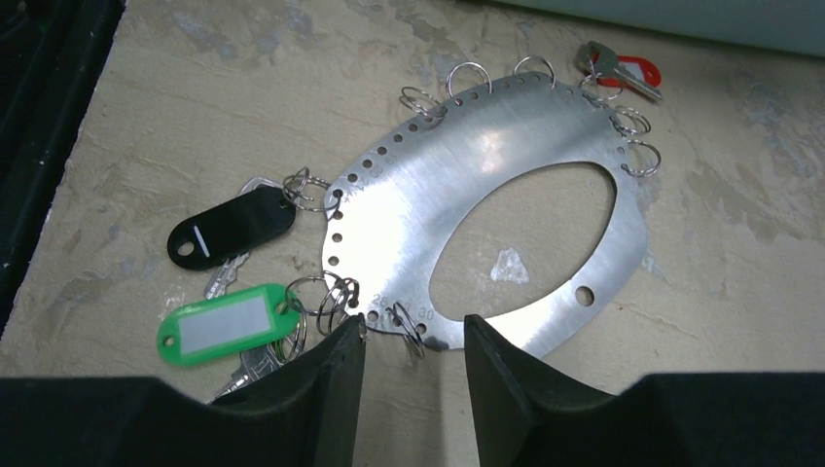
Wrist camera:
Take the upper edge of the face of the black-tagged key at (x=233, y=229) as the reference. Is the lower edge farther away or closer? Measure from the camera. closer
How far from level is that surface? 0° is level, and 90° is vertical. 2 degrees
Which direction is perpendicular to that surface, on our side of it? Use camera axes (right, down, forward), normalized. x=0.17, y=-0.34, z=-0.93
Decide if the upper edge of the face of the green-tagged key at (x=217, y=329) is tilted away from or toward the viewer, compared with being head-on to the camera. away from the viewer
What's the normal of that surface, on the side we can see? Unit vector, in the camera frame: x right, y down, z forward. x=0.17, y=-0.38, z=-0.91
